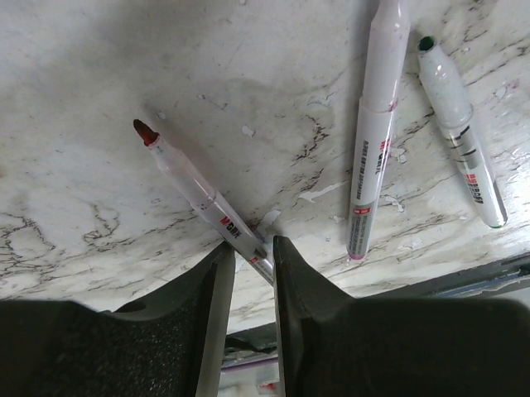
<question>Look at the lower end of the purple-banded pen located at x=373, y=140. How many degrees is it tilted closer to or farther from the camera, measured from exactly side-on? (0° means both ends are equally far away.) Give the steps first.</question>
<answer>Ends: lower x=354, y=259; upper x=394, y=0
Axis, upper to lower (right, down, forward): [0.16, 0.56, 0.81]
Result: 53° farther</answer>
